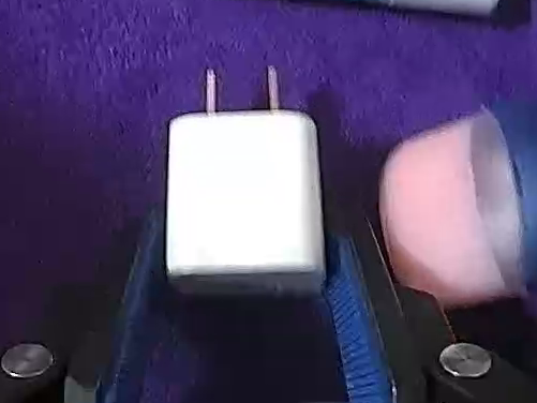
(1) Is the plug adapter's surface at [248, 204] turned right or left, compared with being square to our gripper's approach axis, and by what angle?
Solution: Left by 7°.
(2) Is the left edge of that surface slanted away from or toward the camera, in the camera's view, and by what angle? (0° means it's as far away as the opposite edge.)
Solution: Away from the camera by 5°.
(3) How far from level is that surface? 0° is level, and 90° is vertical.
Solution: 1°.
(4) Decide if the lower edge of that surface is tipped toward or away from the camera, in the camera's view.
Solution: Toward the camera.
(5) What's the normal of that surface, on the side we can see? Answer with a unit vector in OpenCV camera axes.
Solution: (-0.05, -0.32, -0.95)
